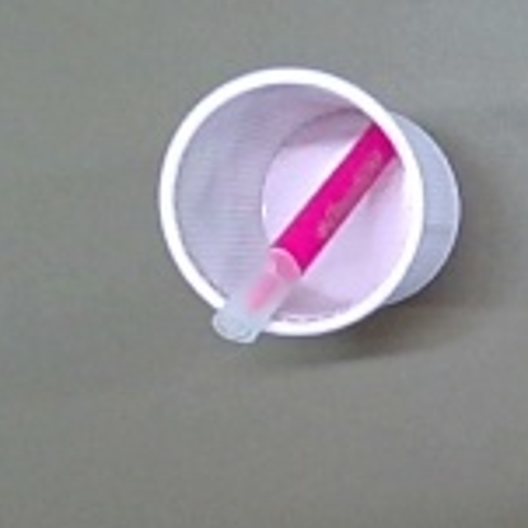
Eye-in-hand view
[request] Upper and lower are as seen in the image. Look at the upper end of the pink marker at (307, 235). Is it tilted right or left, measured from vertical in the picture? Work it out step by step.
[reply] Ends: upper (384, 134); lower (228, 338)
Result: right
